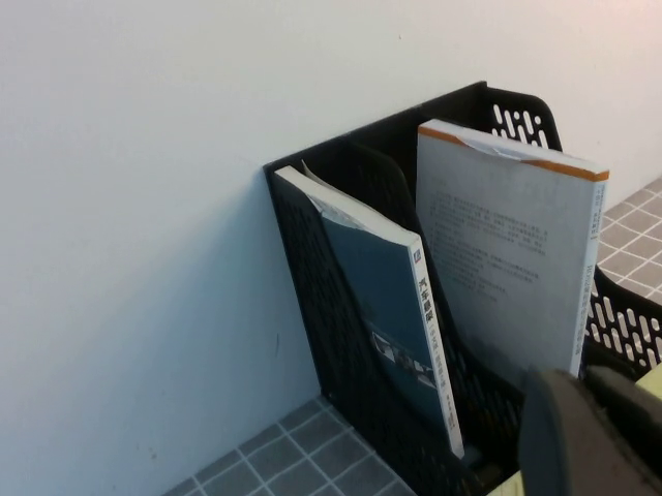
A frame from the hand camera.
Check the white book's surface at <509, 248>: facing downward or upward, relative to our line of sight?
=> Down
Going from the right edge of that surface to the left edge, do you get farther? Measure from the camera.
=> Yes
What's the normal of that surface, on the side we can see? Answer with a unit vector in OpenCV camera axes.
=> (-0.85, 0.35, -0.40)
